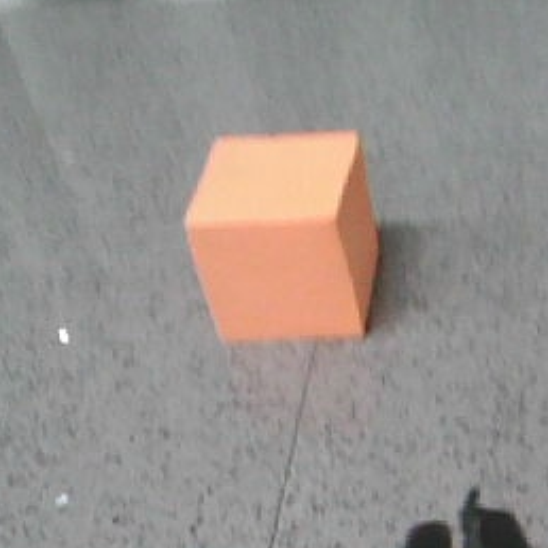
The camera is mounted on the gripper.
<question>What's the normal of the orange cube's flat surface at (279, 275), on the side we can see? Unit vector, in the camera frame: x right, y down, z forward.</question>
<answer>(-0.15, 0.64, -0.76)</answer>
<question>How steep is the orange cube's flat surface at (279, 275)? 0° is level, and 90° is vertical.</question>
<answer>90 degrees</answer>
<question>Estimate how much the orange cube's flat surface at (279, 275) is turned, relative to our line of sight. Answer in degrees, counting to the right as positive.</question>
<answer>-11</answer>
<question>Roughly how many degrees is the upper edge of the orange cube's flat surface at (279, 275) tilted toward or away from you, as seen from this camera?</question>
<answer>toward by 40 degrees</answer>
